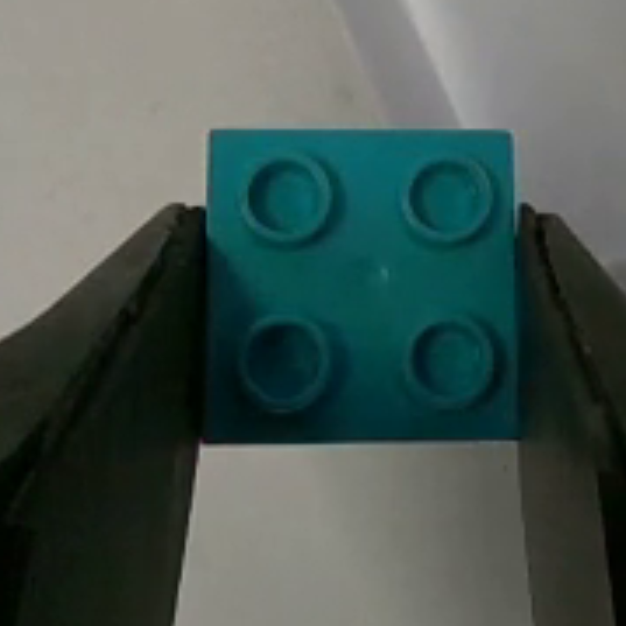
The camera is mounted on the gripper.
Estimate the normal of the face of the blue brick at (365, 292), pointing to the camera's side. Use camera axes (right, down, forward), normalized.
(0.02, -0.08, -1.00)
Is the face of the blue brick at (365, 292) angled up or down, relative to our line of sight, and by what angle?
up by 6 deg
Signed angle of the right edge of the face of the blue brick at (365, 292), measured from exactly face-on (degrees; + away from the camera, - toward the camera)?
3
